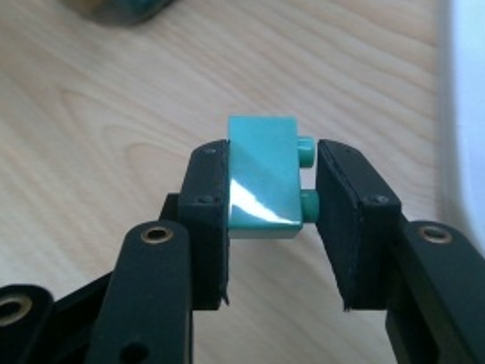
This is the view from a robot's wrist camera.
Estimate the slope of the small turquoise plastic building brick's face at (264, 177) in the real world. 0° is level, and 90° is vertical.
7 degrees
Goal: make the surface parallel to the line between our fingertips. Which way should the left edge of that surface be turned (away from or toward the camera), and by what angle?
turn it 2 degrees toward the camera
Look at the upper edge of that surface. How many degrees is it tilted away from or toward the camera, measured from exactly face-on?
25 degrees away from the camera
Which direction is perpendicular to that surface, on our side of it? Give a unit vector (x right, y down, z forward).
(-0.03, -0.41, -0.91)
